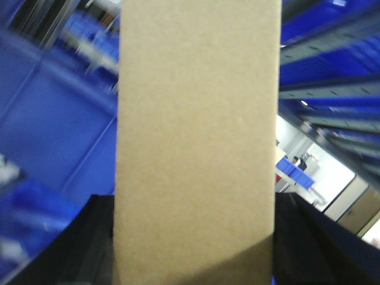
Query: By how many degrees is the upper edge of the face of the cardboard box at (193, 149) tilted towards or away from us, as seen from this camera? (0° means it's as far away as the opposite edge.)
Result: 3° towards
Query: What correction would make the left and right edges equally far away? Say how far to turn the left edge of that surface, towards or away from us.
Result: turn it 1° towards us
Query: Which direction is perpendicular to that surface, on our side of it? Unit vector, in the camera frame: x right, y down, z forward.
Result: [-0.02, 0.03, -1.00]
